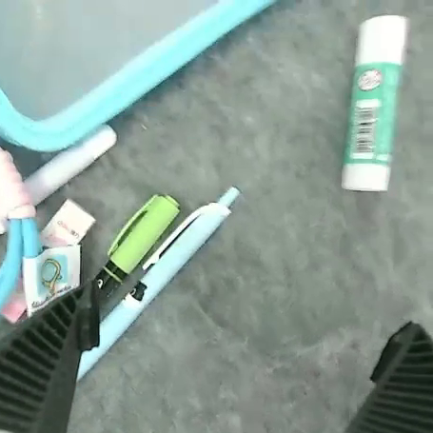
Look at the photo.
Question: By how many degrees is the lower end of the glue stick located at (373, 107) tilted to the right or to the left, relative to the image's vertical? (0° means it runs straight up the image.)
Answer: to the left by 7 deg

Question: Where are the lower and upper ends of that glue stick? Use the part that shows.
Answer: (363, 190) and (383, 16)

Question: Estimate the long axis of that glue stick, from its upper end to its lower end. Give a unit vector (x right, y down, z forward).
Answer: (-0.10, 0.99, 0.00)

